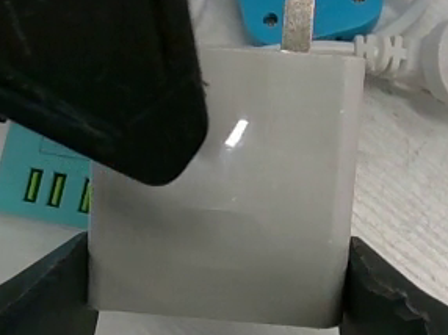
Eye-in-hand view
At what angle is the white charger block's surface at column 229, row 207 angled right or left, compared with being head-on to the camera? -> 4° left
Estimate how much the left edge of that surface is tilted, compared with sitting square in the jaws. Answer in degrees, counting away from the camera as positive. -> 3
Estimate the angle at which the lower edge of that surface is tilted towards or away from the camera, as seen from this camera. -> 10° away
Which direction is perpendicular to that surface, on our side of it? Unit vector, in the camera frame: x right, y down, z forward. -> x=-0.08, y=0.11, z=-0.99
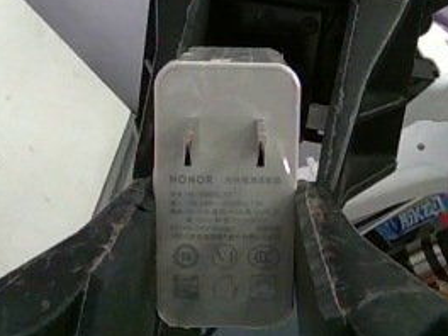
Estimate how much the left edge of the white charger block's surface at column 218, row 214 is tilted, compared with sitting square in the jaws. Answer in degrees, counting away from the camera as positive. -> -3
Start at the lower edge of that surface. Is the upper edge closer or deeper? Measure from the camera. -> Closer
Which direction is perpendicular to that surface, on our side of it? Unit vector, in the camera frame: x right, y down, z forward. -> x=0.01, y=0.16, z=-0.99
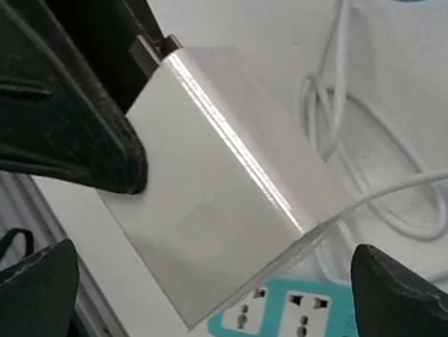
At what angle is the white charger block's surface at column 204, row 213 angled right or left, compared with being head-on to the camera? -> 39° left
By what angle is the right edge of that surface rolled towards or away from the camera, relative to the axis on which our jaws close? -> 34° towards
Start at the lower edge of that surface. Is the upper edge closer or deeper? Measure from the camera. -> Closer
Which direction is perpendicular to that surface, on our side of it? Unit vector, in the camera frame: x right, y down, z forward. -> x=-0.58, y=0.17, z=-0.80
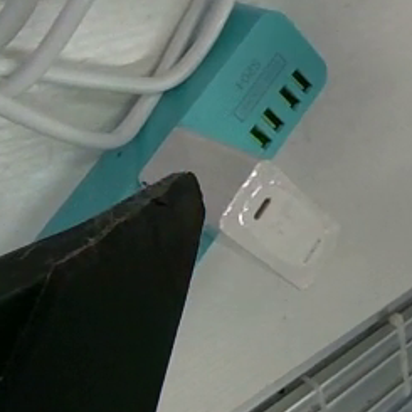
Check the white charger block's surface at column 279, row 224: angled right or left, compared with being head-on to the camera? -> Right
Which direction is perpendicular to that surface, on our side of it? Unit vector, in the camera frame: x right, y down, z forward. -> x=0.52, y=0.29, z=-0.80
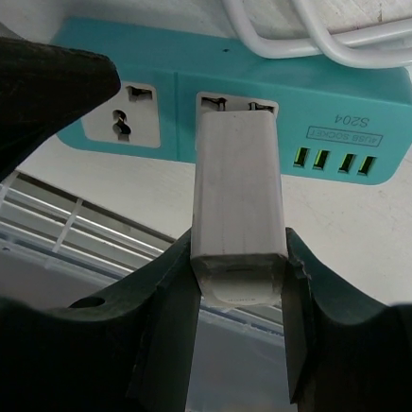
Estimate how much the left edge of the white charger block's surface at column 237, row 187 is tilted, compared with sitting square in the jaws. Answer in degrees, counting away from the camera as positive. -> 2
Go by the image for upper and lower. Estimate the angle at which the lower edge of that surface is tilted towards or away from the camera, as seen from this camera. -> 34° towards
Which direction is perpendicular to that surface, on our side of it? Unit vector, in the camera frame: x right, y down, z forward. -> x=-0.15, y=-0.51, z=-0.85
